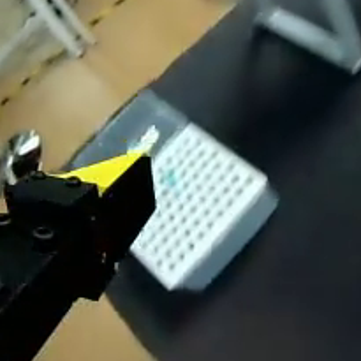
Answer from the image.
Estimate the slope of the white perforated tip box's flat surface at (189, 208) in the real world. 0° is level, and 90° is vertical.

2°

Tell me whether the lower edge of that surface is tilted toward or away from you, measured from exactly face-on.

toward me

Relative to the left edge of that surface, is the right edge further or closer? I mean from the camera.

closer

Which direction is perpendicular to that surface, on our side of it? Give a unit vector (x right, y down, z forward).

x=-0.40, y=-0.37, z=-0.84

